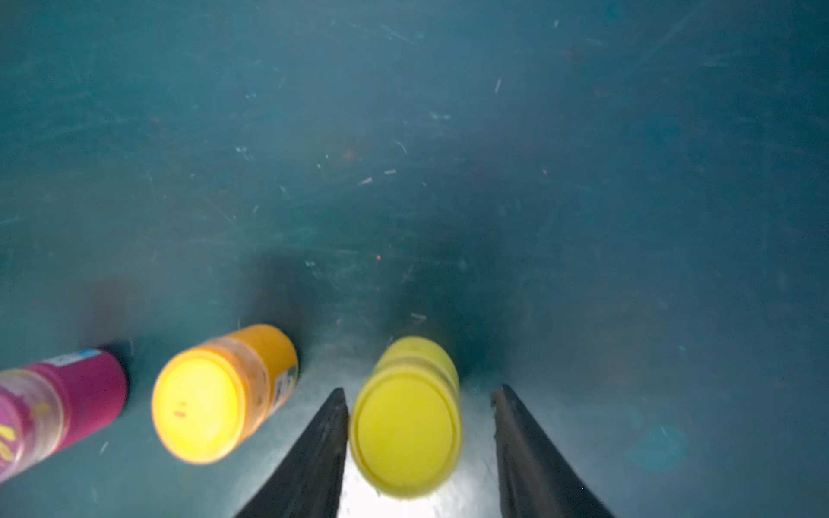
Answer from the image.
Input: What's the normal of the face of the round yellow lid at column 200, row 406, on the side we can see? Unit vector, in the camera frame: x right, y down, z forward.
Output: x=-0.05, y=0.00, z=-1.00
